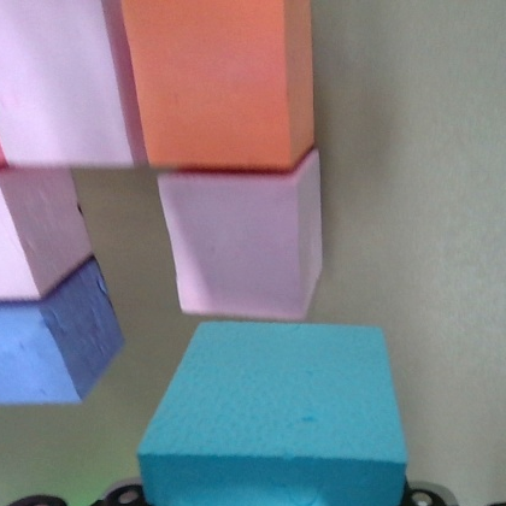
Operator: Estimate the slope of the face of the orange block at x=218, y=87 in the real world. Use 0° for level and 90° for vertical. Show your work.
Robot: Normal (right, down, forward): [-0.25, 0.39, -0.89]
Up: [-0.27, 0.38, -0.88]
Result: 2°
